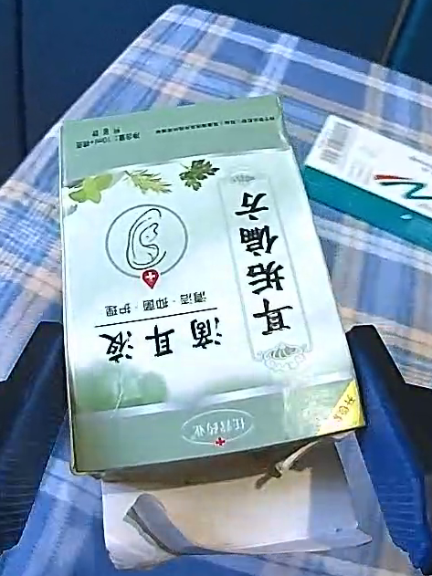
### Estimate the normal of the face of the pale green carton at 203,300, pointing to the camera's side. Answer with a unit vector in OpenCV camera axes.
x=-0.03, y=-0.41, z=-0.91

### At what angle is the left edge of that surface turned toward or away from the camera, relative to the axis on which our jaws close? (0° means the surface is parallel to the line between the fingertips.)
3 degrees away from the camera

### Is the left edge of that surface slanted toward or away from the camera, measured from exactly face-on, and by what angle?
3 degrees away from the camera

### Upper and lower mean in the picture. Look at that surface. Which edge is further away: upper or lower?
the upper edge

